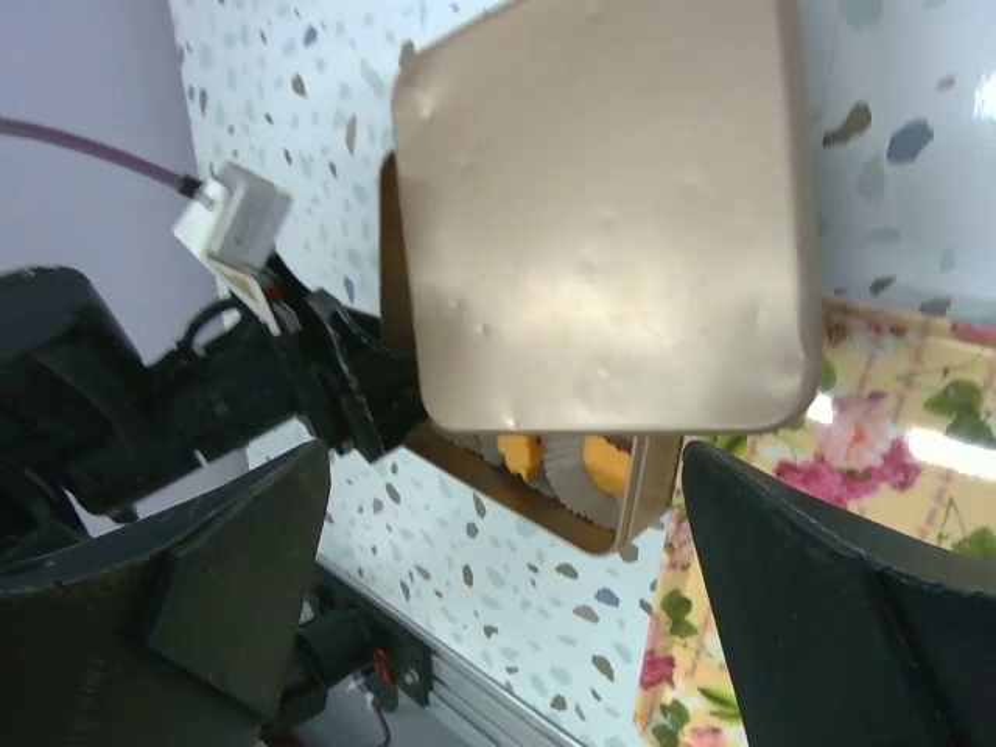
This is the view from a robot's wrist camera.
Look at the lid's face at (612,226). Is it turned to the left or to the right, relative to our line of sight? Left.
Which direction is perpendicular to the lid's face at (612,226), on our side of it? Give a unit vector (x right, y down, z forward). [-0.62, 0.14, -0.77]
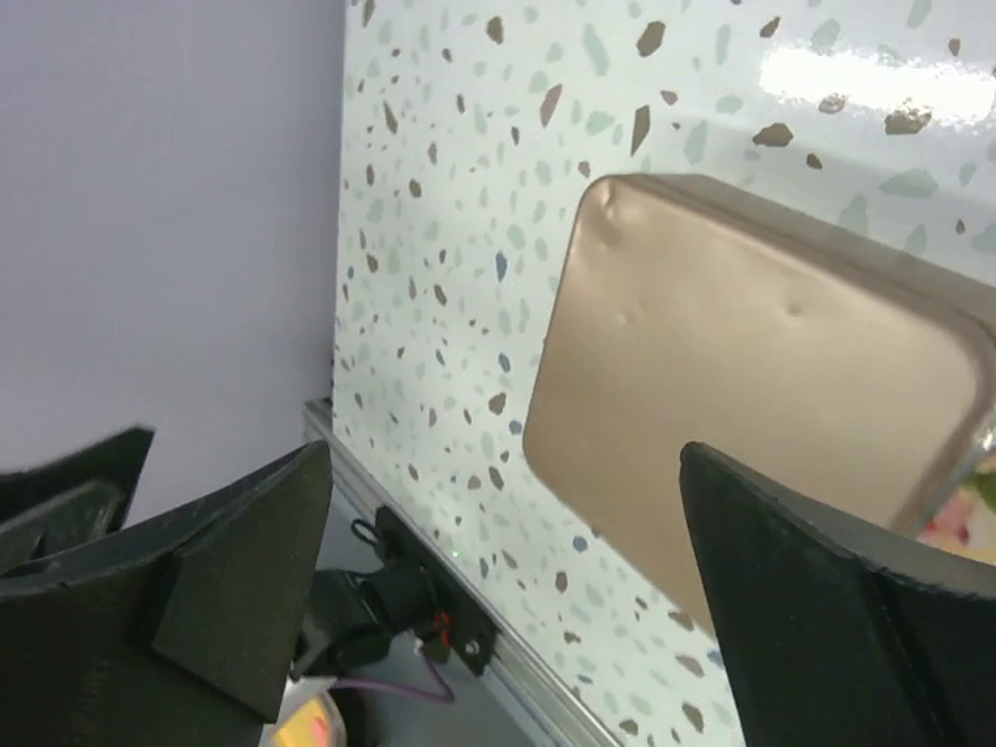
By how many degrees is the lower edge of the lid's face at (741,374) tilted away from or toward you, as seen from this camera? Away by 14 degrees.
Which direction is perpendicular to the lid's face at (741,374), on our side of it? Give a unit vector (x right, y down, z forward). [-0.77, 0.22, -0.60]
